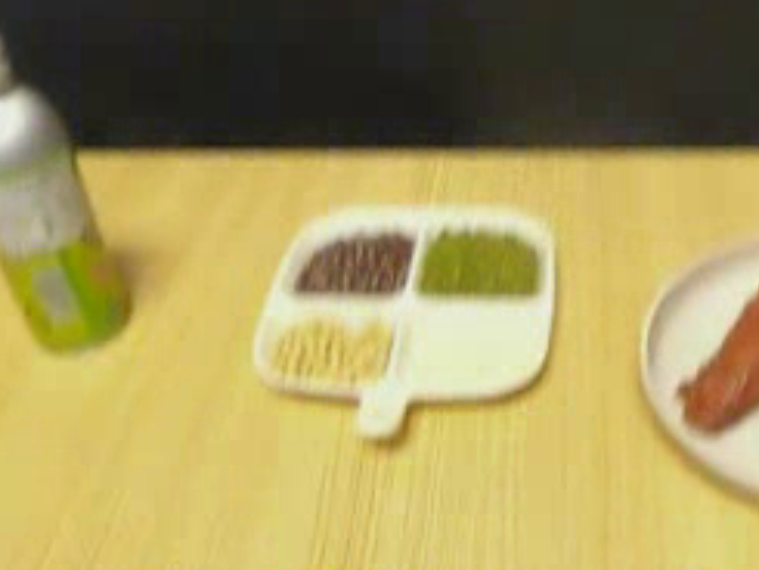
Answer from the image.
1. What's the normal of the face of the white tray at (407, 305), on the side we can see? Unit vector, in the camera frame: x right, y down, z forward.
[-0.18, -0.78, -0.60]
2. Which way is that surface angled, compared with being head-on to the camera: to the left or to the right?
To the left.
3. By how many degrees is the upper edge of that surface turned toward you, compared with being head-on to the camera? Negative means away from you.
-51
